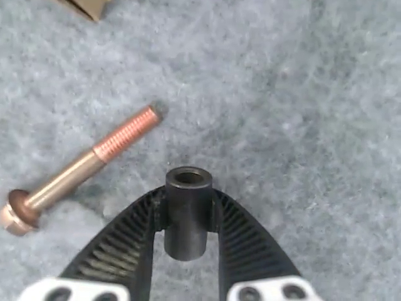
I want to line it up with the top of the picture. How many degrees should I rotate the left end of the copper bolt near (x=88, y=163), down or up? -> Turn it 37° up
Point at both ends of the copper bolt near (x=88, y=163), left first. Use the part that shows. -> (x=5, y=227) and (x=157, y=110)
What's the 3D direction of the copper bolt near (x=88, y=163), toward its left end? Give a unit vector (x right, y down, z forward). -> (-0.79, 0.62, -0.04)
